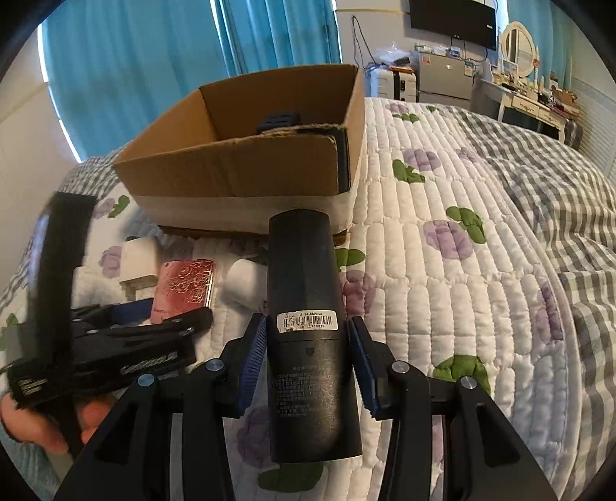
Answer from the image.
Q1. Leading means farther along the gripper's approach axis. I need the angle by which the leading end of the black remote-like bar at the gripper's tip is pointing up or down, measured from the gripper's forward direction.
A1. 38° up

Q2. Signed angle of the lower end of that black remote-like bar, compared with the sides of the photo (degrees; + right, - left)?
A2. 3

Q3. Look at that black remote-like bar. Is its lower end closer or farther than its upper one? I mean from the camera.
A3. closer

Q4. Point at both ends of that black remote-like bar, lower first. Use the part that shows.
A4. column 314, row 461 and column 300, row 209

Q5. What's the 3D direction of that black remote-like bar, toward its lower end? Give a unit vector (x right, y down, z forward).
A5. x=0.06, y=0.77, z=-0.63

